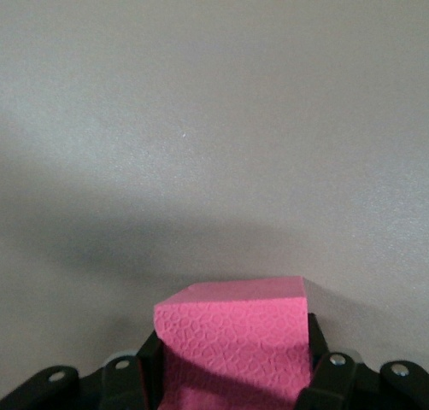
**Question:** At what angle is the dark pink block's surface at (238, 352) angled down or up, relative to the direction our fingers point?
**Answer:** Up by 12°

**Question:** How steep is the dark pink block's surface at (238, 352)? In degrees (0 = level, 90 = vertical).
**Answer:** 2°

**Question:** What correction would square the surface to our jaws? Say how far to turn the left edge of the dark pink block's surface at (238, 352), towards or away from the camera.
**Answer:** Turn it towards the camera by 5°

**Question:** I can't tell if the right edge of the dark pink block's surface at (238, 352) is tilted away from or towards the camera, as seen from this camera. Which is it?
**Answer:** Towards

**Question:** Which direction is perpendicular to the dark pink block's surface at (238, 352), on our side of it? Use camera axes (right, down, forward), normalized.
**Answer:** [-0.22, -0.09, -0.97]

